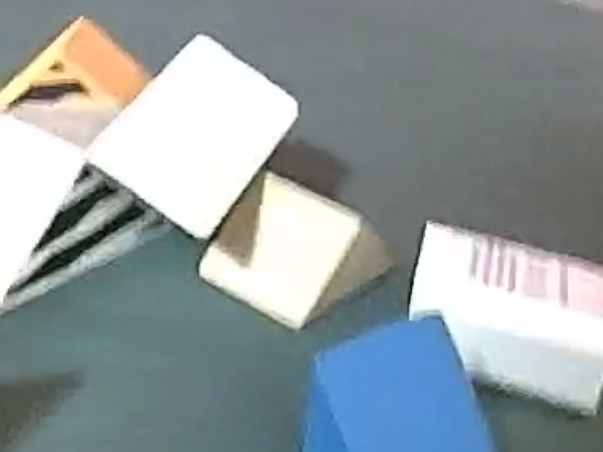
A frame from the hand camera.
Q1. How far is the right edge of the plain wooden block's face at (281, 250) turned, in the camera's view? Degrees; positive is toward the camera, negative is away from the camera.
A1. 23

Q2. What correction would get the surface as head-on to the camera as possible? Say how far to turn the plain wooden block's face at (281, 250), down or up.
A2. Turn it down by 19 deg

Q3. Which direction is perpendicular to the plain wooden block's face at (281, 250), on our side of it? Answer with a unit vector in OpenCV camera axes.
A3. (-0.36, -0.32, -0.88)

